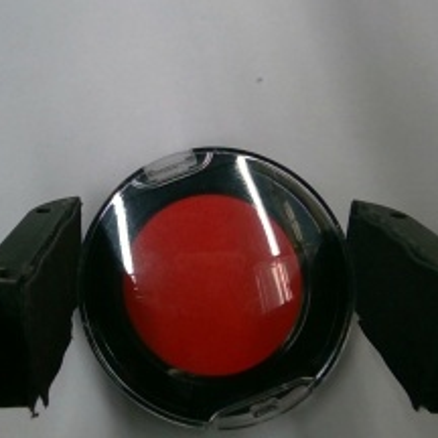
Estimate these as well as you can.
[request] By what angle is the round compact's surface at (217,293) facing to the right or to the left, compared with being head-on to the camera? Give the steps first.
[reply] Normal (right, down, forward): [0.10, -0.14, -0.99]
Result: 6 deg right
